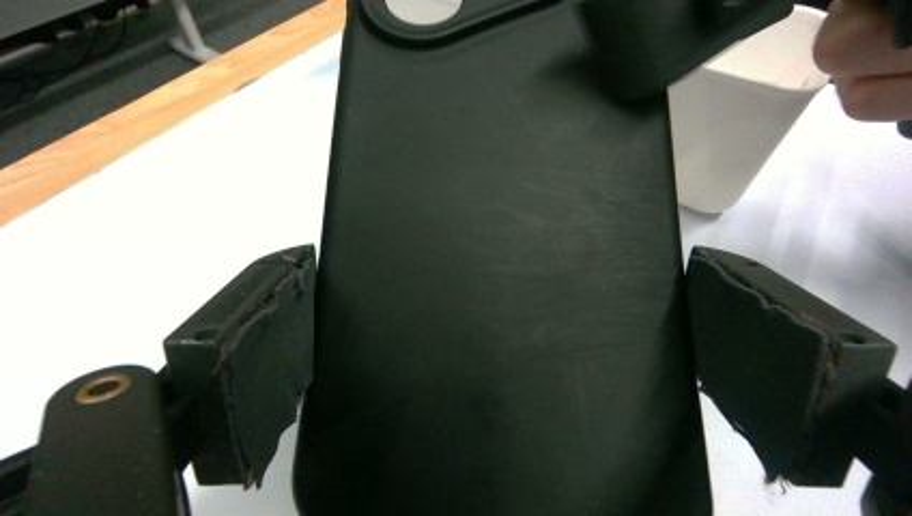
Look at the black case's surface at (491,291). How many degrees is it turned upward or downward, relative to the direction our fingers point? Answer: 32 deg up
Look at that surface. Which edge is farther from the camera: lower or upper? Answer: upper
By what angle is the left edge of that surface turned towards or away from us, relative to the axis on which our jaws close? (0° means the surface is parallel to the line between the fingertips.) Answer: 4 deg away
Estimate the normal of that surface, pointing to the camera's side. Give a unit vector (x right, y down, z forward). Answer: x=-0.07, y=-0.25, z=-0.97
